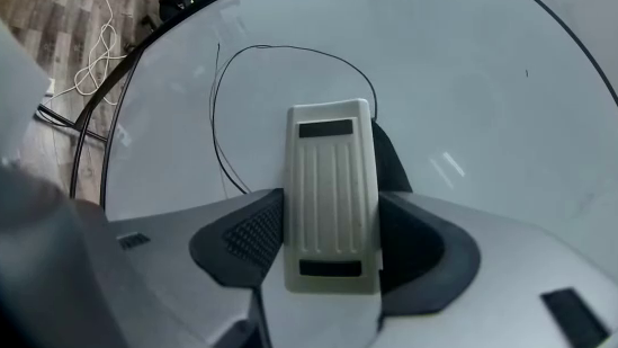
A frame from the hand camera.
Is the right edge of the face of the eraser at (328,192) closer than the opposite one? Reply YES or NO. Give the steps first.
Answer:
Normal (right, down, forward): x=-0.27, y=-0.07, z=-0.96
Result: YES
